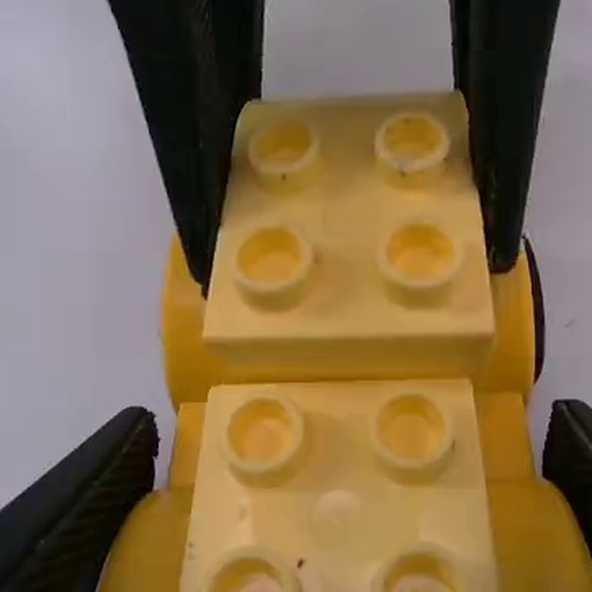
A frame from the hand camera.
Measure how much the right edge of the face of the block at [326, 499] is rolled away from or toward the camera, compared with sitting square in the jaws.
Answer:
toward by 3°
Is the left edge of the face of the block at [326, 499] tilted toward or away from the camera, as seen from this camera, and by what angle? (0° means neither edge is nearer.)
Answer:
away by 7°
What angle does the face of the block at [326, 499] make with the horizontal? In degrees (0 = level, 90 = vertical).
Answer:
1°
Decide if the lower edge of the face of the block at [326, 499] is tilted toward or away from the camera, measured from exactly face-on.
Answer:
toward
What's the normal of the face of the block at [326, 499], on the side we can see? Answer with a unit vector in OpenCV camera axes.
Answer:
(-0.15, -0.52, -0.84)
